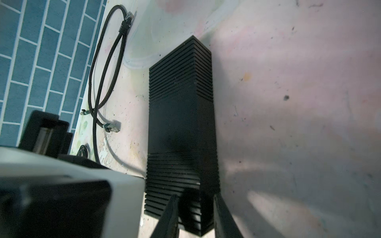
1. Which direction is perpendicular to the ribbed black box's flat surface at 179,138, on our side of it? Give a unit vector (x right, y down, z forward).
[-0.61, -0.18, -0.77]
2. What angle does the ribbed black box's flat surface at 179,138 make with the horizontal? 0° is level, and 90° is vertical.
3°
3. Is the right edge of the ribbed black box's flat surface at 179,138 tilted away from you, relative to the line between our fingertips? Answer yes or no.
No
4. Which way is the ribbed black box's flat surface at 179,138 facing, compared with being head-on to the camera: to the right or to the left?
Left
